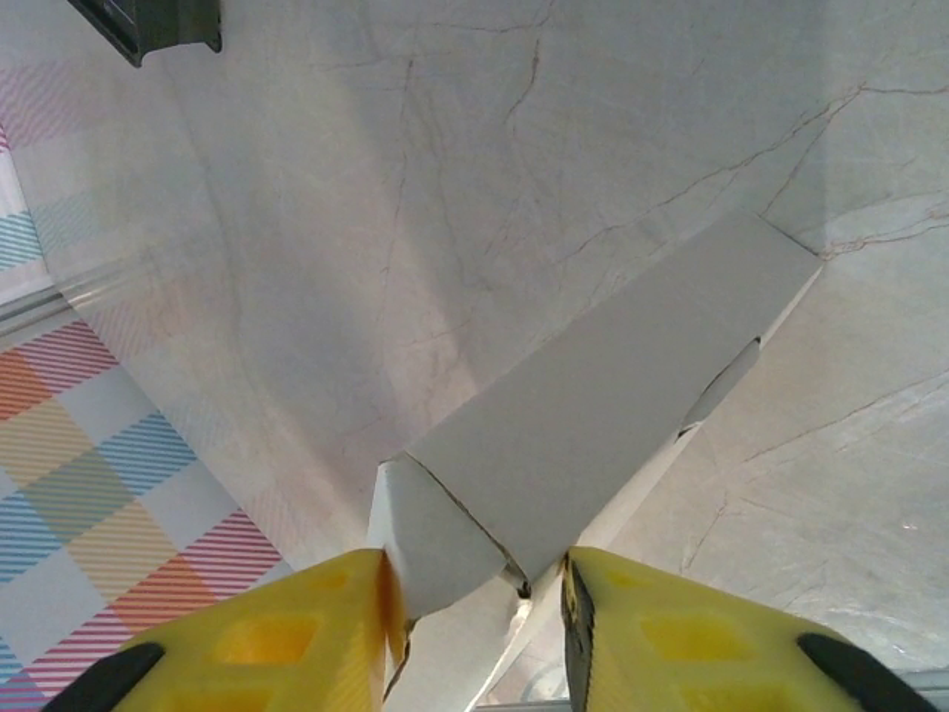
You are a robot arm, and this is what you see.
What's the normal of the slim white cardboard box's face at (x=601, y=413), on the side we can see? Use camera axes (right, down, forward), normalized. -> (0.16, -0.65, -0.74)
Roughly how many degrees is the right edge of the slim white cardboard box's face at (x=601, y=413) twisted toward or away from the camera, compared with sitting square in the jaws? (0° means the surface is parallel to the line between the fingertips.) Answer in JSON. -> {"direction": "away", "degrees": 10}
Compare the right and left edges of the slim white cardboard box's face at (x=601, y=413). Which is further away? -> The right edge.
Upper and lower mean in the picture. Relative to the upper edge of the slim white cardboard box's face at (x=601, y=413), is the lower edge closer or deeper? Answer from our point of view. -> Closer.
